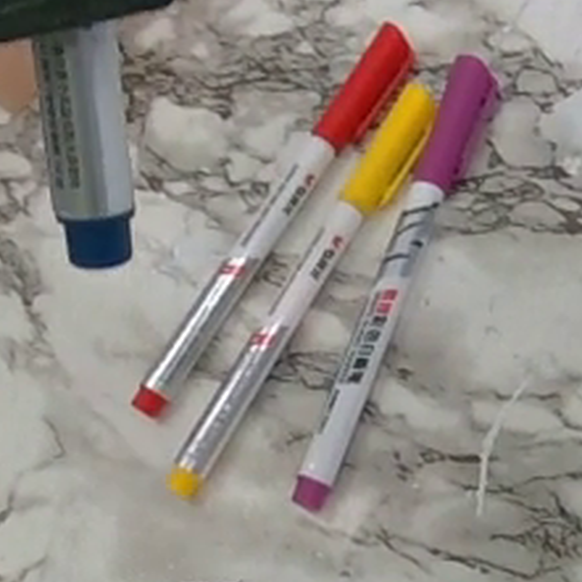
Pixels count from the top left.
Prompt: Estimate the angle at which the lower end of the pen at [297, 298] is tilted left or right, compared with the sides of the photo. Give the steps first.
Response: Ends: lower [174, 491]; upper [429, 92]
Result: left by 33°

